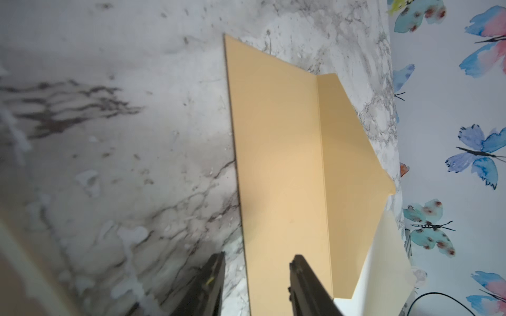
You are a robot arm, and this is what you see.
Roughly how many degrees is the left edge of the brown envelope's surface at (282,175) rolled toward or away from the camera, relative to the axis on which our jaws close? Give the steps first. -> Normal (right, down, forward): x=0.66, y=-0.03, z=-0.75
Line between the fingertips: x=1.00, y=0.00, z=-0.01
Result: Toward the camera by 42 deg.
